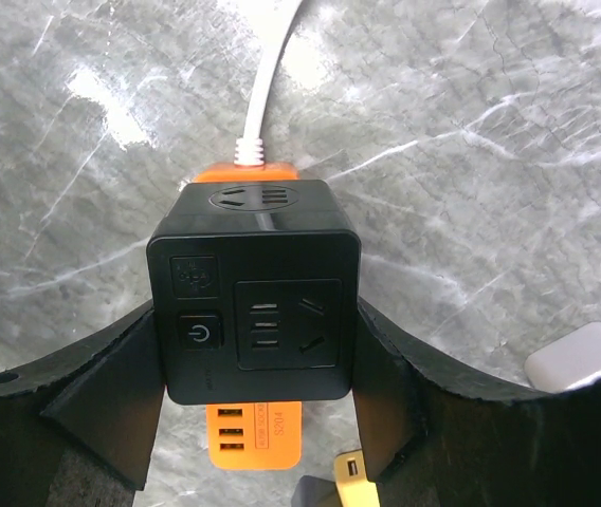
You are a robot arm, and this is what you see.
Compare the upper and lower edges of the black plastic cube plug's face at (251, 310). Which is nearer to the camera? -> The upper edge.
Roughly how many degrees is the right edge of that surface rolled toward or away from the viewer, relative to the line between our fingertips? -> Away from the viewer by 2°.
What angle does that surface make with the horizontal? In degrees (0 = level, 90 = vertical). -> 5°.
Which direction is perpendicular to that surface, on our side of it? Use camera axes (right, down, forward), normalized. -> [0.08, 0.37, -0.92]
